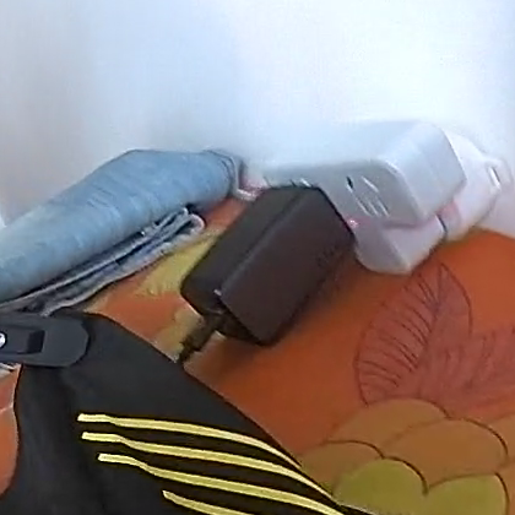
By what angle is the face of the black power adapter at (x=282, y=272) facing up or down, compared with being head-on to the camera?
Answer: 9° down
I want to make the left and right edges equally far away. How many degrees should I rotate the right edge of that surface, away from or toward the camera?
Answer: turn it 34° toward the camera
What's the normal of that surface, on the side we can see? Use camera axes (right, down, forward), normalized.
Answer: (0.52, 0.10, -0.85)
